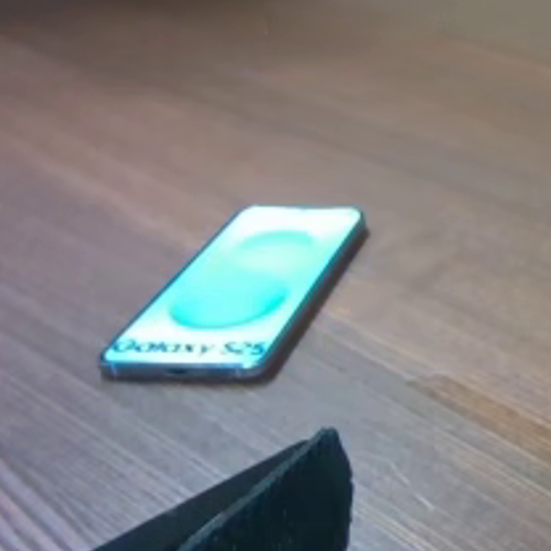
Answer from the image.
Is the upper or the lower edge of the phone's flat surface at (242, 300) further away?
upper
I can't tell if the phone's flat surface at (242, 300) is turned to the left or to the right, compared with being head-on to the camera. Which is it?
left
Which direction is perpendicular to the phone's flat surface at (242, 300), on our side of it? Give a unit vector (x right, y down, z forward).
x=-0.15, y=-0.85, z=-0.50
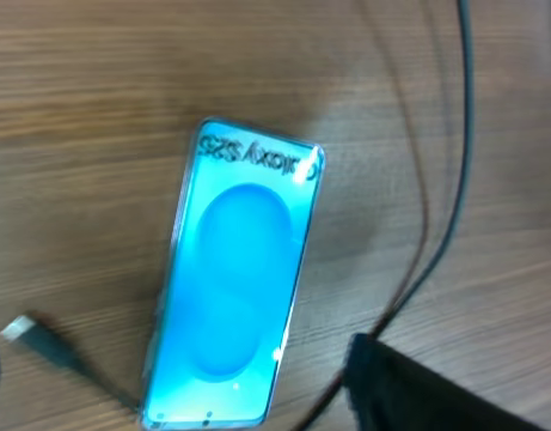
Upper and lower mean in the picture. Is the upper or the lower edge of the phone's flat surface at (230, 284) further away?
lower
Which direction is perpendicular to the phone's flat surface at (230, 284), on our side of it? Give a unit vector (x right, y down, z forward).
x=0.54, y=0.11, z=-0.83
